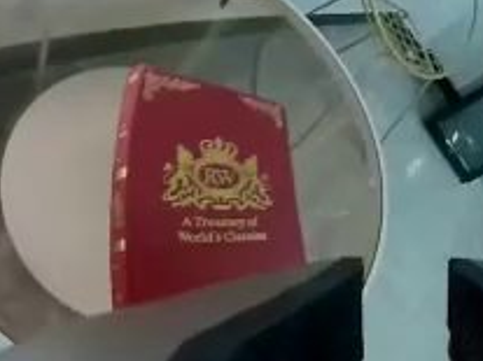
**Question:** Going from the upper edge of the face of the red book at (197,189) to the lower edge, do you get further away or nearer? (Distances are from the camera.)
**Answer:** nearer

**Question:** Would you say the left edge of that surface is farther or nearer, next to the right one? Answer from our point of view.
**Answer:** nearer

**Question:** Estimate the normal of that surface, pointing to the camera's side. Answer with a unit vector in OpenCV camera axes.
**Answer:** [0.44, -0.32, -0.84]

